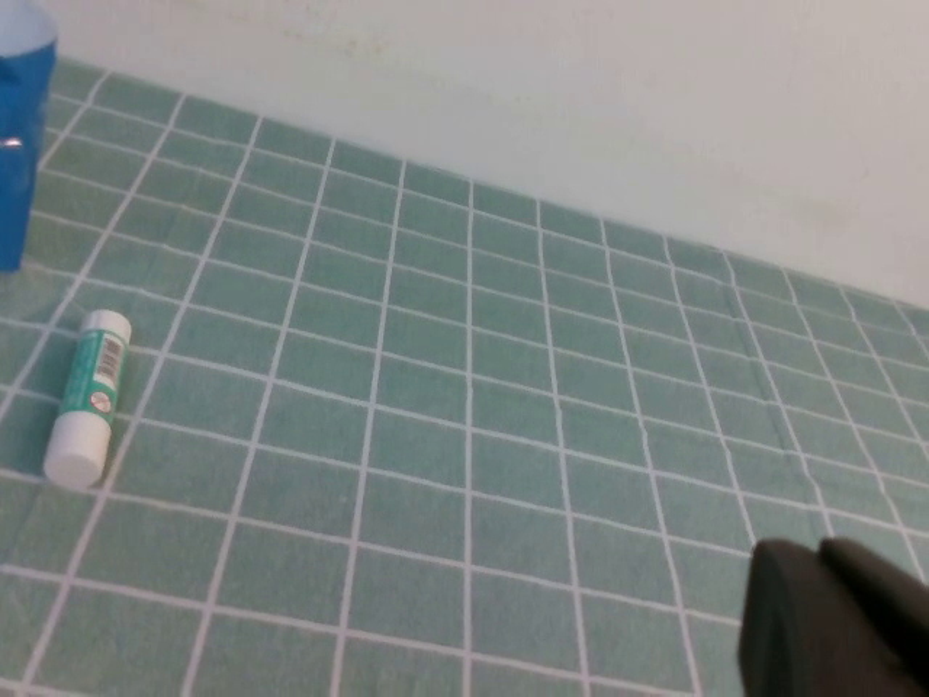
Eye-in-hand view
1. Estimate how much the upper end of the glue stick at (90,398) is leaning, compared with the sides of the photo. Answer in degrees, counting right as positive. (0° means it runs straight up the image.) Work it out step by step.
Ends: upper (111,311); lower (68,487)
Result: 14
